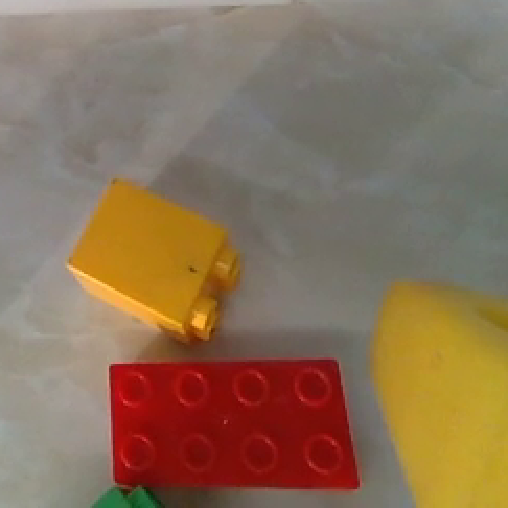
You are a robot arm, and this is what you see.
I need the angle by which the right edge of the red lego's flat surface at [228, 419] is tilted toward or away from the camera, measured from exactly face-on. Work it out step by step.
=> Normal (right, down, forward): [-0.02, -0.27, -0.96]
Result: 3 degrees toward
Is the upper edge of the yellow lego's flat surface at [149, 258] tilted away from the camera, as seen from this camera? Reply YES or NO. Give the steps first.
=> Normal (right, down, forward): [-0.02, -0.28, -0.96]
Result: YES
